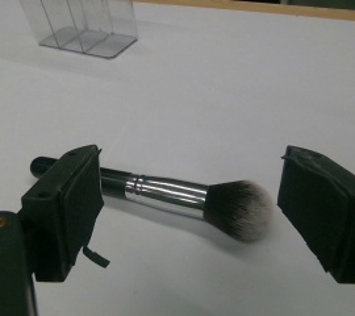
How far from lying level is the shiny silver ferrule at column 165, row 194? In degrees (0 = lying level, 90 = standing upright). 1°
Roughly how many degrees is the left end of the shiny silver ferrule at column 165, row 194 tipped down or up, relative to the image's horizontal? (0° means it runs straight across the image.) up by 14°
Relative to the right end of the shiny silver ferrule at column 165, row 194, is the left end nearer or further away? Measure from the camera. further away
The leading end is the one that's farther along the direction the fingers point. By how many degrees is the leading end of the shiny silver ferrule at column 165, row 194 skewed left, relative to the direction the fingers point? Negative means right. 69
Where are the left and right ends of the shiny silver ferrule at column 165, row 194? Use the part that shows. column 125, row 184 and column 205, row 203
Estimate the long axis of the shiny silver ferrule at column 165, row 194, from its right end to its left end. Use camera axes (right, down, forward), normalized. x=-0.94, y=-0.18, z=0.29
